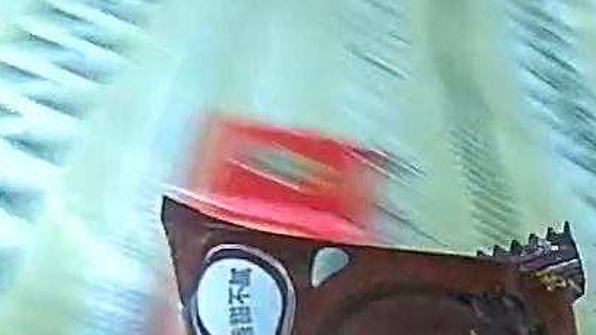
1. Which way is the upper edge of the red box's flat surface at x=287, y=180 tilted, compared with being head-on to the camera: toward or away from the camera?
Away
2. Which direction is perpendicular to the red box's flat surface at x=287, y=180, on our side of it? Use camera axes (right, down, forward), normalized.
[0.16, -0.85, -0.51]
